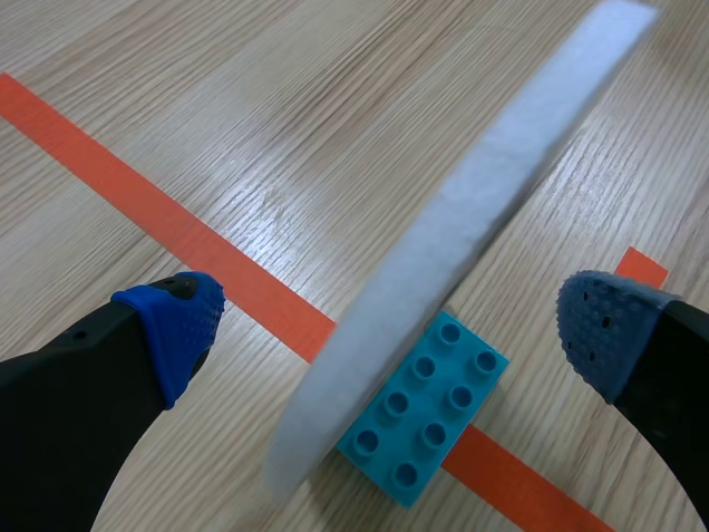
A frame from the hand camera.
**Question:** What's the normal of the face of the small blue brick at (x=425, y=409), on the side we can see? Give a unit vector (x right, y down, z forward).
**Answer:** x=0.10, y=-0.38, z=-0.92

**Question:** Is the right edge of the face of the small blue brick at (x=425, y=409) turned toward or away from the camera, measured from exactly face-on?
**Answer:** away

